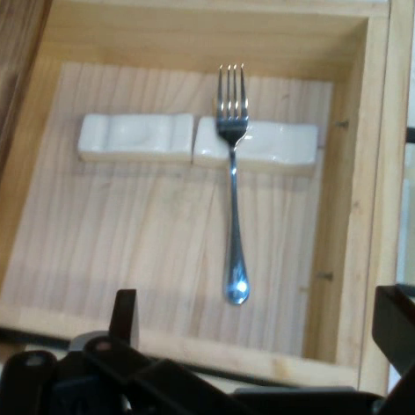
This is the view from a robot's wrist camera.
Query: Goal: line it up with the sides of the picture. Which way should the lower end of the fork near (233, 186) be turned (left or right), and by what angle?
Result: turn it left by 1 degree
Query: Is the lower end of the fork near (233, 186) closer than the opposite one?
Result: yep
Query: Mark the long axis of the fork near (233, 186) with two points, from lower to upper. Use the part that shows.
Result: (236, 304) and (231, 64)
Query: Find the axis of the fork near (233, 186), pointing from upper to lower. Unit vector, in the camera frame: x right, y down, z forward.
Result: x=0.02, y=0.99, z=-0.15
